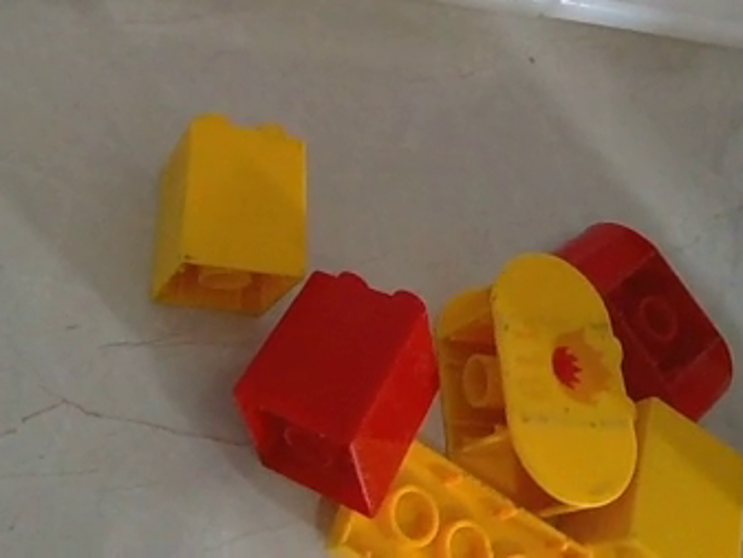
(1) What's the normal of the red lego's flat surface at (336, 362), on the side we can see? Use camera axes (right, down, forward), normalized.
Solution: [-0.07, -0.61, -0.79]
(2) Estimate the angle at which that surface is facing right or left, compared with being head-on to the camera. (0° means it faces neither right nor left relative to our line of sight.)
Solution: Left by 6 degrees.
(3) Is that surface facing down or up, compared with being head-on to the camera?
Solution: Up.
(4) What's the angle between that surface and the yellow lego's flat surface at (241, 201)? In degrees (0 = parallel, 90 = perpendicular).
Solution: 33 degrees.
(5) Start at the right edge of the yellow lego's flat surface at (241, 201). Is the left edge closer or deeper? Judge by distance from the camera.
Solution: Closer.
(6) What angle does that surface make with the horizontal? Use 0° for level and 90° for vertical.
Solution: 1 degree.
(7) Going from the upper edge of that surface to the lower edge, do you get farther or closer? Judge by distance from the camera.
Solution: Closer.
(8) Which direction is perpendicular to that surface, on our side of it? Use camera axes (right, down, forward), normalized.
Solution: [0.43, -0.32, -0.84]
